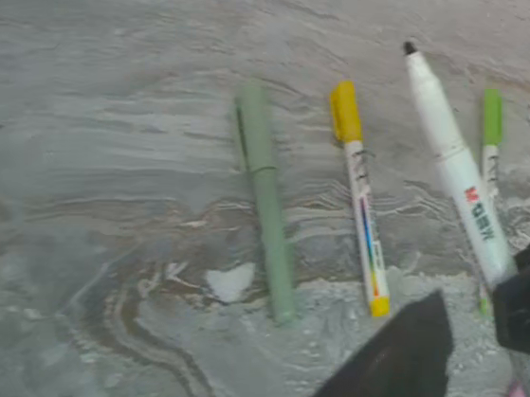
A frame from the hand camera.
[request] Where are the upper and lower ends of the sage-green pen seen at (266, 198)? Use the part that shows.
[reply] (245, 80) and (288, 323)
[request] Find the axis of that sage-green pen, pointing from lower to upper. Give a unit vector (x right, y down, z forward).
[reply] (-0.22, -0.89, 0.40)
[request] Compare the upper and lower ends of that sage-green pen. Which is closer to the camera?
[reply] The lower end
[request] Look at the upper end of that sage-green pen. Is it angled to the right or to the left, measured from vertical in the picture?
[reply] To the left
